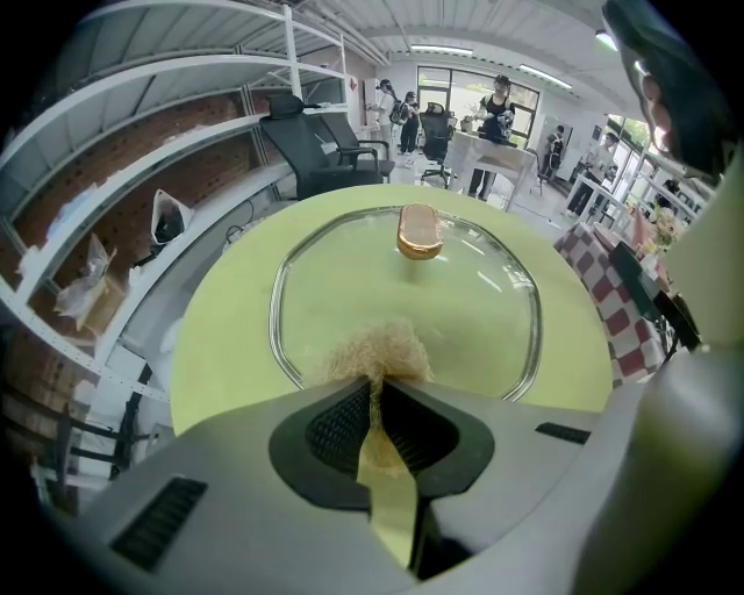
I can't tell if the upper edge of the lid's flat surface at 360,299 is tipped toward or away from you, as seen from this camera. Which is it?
Away.
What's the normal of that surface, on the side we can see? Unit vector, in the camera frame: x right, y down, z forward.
(-0.04, -0.57, -0.82)
